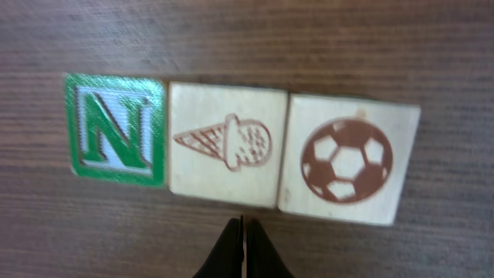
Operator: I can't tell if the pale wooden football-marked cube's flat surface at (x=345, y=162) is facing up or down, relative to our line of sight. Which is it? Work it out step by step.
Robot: Normal (right, down, forward): x=-0.14, y=0.22, z=-0.97
Result: down
